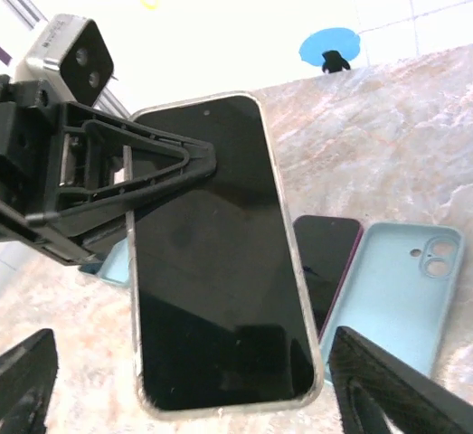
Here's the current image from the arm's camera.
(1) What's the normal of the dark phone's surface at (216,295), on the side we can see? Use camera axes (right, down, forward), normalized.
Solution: x=0.00, y=-0.34, z=-0.94
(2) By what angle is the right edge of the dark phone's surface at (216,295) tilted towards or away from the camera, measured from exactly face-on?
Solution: 3° towards the camera.
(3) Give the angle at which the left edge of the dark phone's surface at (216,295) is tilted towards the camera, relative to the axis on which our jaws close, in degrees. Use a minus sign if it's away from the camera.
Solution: -6
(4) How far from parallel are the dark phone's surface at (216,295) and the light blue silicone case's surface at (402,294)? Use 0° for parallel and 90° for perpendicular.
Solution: 36°.
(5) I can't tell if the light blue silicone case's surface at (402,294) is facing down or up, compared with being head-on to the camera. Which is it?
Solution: Up.
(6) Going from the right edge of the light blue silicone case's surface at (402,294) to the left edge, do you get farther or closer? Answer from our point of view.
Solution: Farther.
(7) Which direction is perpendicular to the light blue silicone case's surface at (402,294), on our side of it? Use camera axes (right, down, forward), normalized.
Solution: x=-0.48, y=-0.59, z=-0.65
